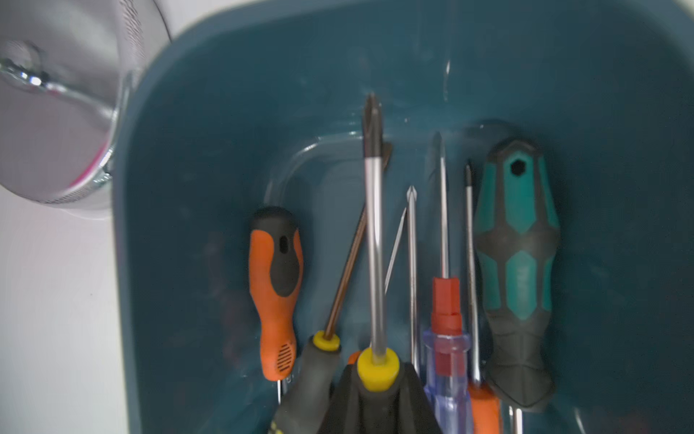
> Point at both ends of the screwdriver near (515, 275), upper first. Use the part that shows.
(514, 139) and (515, 432)
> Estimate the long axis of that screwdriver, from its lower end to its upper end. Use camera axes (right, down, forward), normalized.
(-0.05, -1.00, -0.02)
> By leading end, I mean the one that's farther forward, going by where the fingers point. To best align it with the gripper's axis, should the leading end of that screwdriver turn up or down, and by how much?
turn it 67 degrees down
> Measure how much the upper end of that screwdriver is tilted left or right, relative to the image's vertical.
0 degrees
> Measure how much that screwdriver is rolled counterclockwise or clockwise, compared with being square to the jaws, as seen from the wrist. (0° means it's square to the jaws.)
3 degrees counterclockwise
